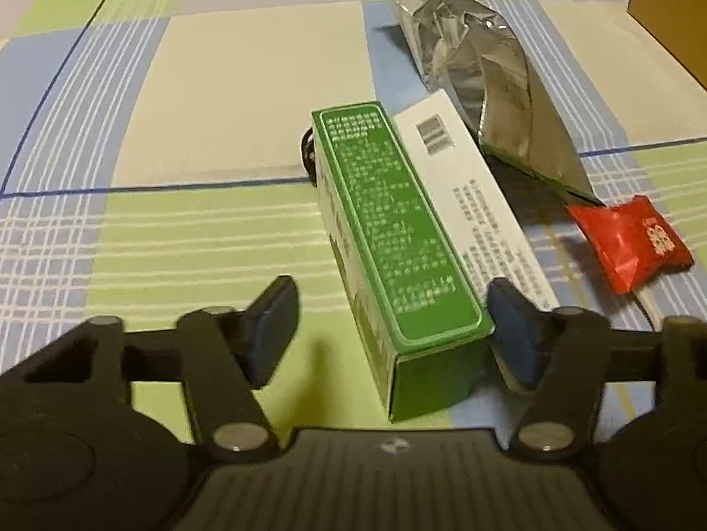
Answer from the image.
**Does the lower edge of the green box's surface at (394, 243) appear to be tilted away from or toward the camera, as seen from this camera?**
Toward

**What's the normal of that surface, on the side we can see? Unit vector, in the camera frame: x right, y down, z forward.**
(0.00, -0.59, -0.81)

